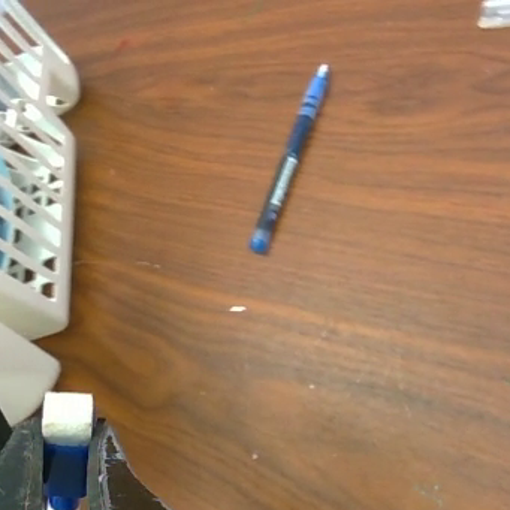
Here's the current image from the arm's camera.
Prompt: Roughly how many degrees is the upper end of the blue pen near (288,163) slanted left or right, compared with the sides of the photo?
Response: 21 degrees right

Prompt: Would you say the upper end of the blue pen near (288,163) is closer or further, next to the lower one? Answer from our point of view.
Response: Further

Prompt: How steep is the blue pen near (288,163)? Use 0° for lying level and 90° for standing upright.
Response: 0 degrees

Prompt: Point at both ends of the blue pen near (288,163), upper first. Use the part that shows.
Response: (326,64) and (255,252)

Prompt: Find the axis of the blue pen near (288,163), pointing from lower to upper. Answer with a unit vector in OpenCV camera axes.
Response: (0.32, -0.90, 0.31)

